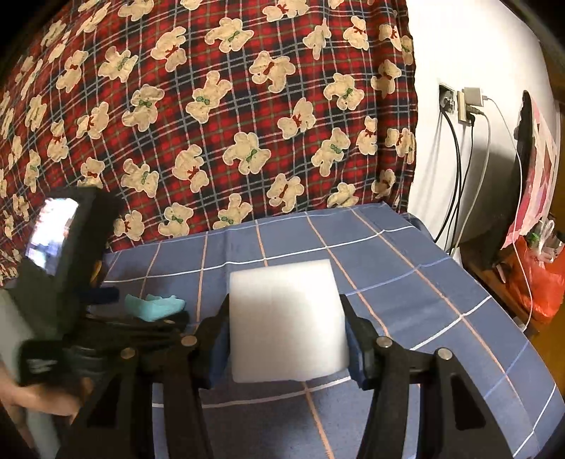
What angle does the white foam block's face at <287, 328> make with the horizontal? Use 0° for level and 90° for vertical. 21 deg.
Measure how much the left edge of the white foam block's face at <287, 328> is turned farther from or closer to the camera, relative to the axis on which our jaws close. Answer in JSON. {"direction": "farther", "degrees": 1}
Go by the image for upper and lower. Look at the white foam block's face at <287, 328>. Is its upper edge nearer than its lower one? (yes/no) No.
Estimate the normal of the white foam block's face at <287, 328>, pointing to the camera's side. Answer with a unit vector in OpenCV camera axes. [-0.02, -0.63, -0.78]
